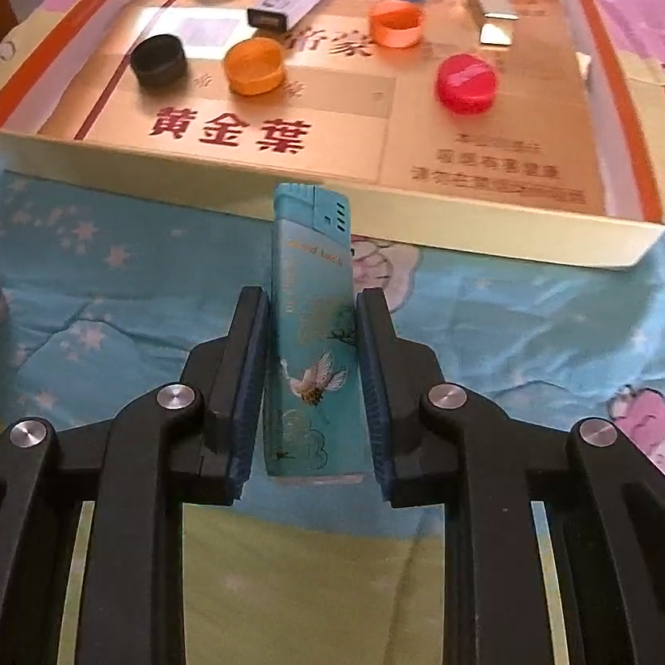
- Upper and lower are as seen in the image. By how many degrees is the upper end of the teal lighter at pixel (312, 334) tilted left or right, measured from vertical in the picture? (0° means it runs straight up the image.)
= 0°
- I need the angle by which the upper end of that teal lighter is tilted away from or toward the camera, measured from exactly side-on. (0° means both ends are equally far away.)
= 17° away from the camera
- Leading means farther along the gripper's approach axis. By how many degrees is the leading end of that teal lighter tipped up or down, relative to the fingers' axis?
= 41° up
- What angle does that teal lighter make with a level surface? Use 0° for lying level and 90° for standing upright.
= 6°
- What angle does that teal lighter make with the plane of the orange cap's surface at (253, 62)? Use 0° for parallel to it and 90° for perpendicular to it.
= 14°
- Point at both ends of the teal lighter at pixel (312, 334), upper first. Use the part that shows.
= (311, 183) and (314, 483)
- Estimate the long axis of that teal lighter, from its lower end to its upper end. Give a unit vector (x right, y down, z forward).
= [-0.02, -0.96, 0.27]
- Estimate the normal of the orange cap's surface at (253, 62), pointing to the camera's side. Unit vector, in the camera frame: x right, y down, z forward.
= [0.03, -0.03, -1.00]
